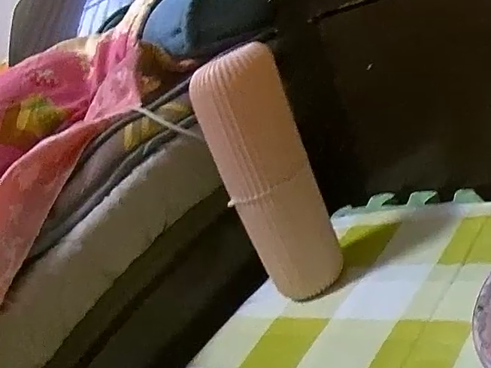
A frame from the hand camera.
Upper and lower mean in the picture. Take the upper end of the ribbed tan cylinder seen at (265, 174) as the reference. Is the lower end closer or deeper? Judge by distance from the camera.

Deeper

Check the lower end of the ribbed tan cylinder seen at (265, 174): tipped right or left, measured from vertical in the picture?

Right

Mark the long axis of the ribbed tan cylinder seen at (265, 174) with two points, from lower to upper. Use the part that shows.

(321, 292) and (219, 56)

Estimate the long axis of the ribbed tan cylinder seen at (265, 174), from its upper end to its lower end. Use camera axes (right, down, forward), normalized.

x=0.45, y=0.85, z=0.28

